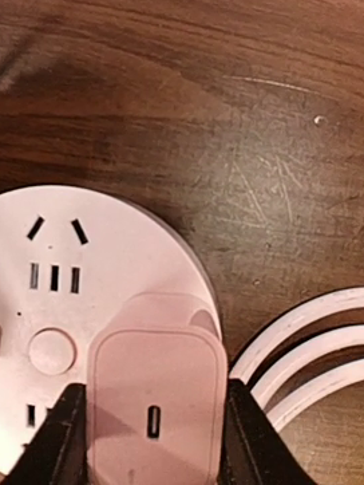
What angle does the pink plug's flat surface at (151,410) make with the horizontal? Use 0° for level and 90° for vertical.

4 degrees

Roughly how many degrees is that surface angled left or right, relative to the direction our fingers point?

left by 3 degrees

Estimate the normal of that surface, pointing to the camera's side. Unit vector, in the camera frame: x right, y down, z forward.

x=0.03, y=0.00, z=-1.00

